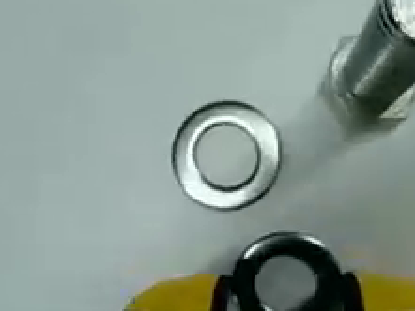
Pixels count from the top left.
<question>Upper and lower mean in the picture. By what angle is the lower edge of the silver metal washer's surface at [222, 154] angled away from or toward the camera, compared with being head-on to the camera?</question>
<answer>3 degrees toward.</answer>
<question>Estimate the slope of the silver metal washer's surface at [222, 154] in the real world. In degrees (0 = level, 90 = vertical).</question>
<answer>0 degrees.</answer>
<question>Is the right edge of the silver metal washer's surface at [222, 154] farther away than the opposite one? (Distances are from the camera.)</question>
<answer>No.</answer>
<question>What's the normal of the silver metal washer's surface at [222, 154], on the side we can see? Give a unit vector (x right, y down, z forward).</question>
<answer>(-0.21, -0.05, -0.98)</answer>
